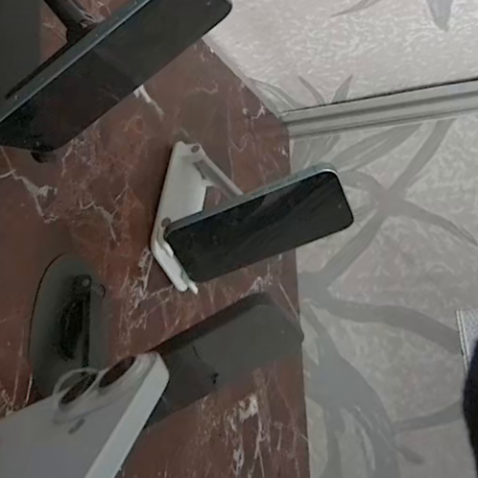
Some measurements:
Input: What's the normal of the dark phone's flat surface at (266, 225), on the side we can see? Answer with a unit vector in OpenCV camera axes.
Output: x=0.15, y=0.77, z=-0.62
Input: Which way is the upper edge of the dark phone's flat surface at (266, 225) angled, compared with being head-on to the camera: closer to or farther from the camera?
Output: closer
